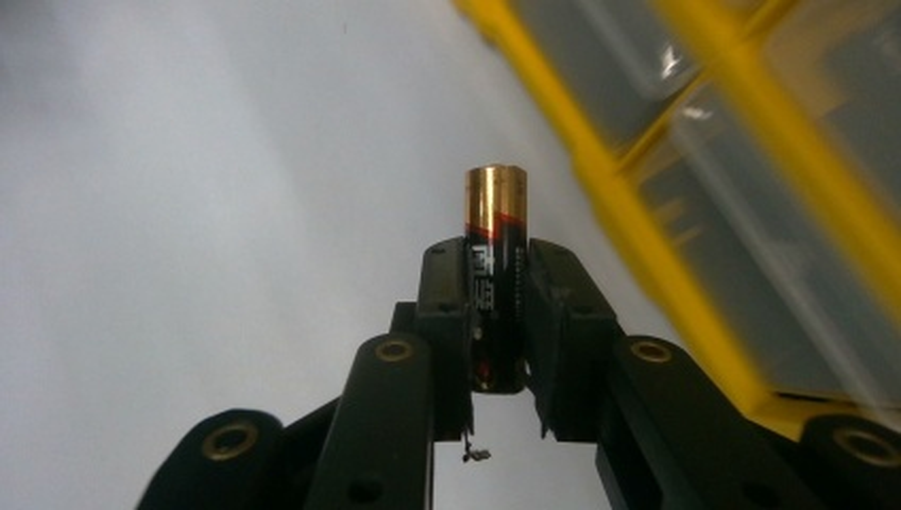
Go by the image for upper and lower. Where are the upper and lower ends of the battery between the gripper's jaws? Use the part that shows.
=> 496,166 and 498,392
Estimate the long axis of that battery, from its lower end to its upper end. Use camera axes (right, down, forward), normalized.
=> (-0.01, -1.00, -0.04)
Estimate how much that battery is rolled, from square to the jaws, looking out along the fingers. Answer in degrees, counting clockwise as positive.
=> -1
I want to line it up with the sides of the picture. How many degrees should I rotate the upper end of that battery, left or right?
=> turn it 1 degree right
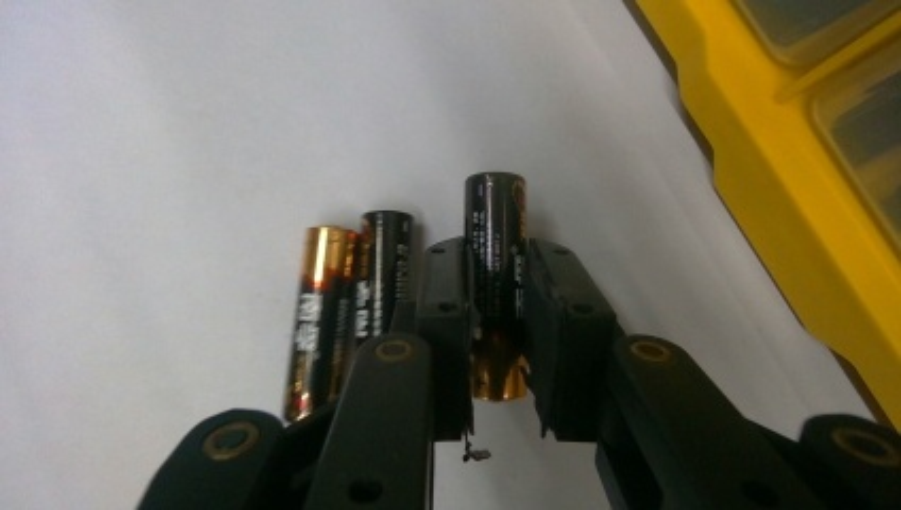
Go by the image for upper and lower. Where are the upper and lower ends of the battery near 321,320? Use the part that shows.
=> 332,227 and 310,420
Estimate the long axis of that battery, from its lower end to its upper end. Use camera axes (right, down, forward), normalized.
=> (0.09, -0.99, 0.12)
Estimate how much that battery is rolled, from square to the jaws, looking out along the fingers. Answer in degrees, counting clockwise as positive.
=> 5
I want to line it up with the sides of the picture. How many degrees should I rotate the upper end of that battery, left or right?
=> turn it 7 degrees left
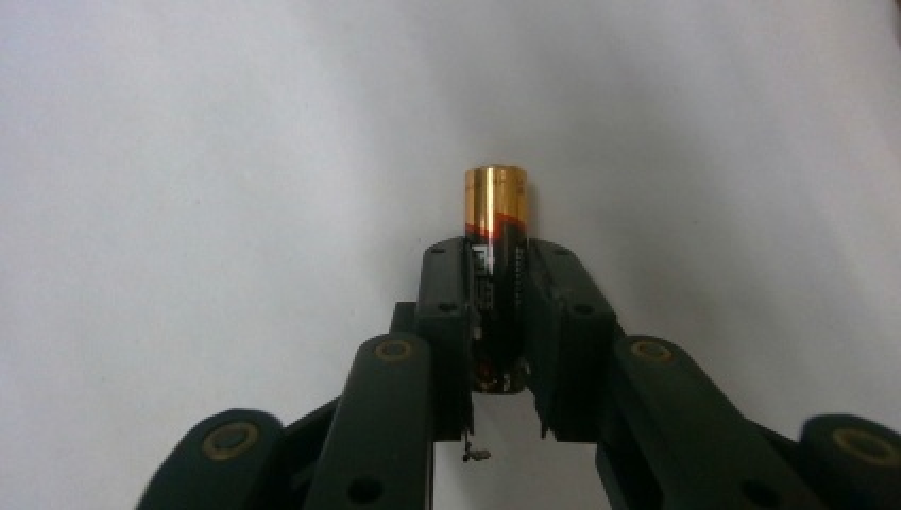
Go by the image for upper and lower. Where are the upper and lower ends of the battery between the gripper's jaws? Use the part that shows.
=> 495,166 and 500,392
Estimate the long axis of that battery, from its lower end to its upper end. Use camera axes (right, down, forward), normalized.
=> (-0.02, -1.00, 0.07)
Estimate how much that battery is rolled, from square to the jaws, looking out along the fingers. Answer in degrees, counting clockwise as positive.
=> -1
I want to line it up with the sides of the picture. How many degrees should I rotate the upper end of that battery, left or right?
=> turn it 1 degree right
